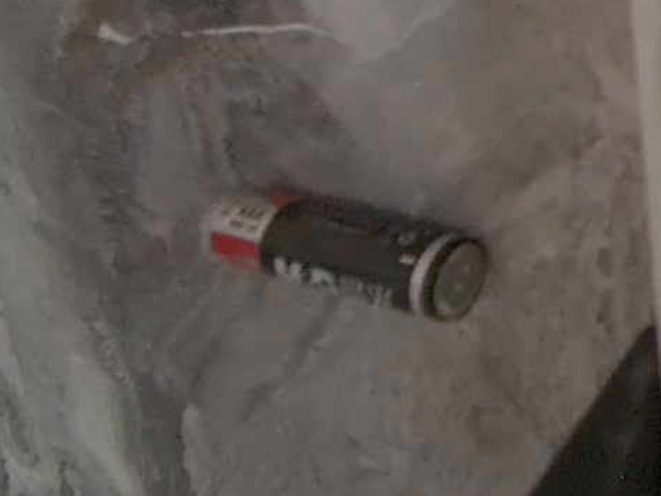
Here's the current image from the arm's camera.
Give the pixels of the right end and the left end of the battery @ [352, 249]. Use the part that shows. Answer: [482, 285] and [210, 209]
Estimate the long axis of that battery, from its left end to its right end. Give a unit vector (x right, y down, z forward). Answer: [0.68, 0.26, -0.69]
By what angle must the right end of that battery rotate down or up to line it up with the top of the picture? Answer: Turn it up by 16°
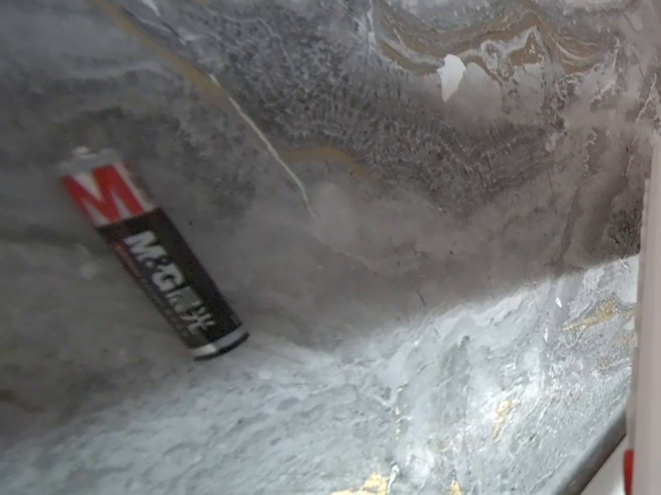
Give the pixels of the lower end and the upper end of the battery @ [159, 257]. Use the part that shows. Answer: [220, 354] and [87, 146]
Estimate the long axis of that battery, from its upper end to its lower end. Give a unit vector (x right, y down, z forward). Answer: [0.38, 0.91, 0.17]
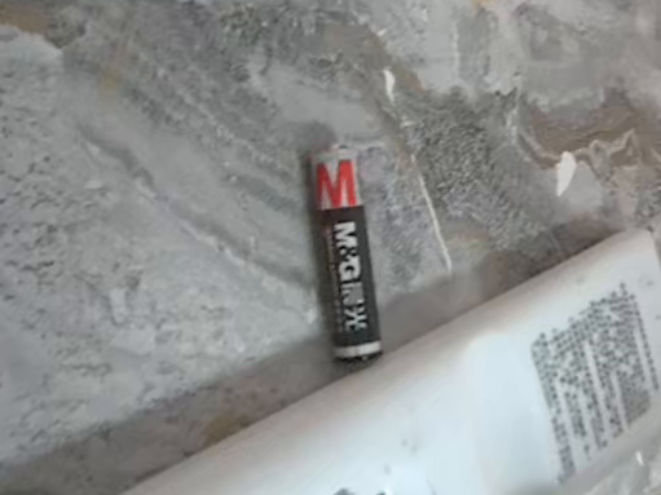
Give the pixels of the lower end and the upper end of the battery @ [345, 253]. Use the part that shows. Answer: [360, 359] and [331, 150]
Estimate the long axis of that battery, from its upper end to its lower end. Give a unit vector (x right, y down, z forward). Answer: [0.15, 0.99, -0.04]
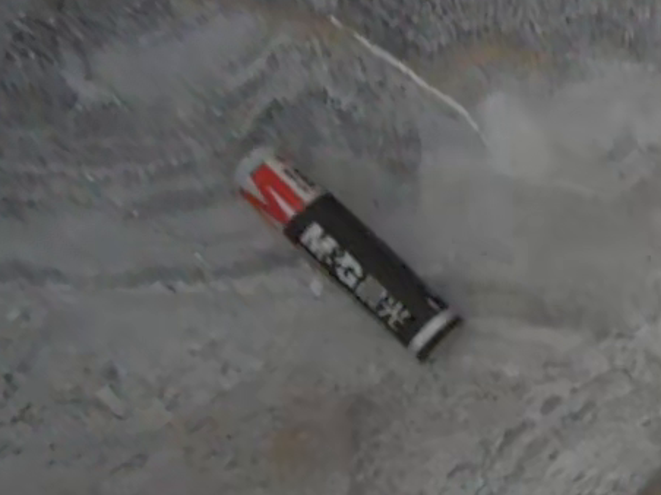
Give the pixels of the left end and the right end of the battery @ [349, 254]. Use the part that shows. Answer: [248, 157] and [442, 342]
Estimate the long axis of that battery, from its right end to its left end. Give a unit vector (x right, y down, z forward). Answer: [-0.67, -0.69, 0.25]
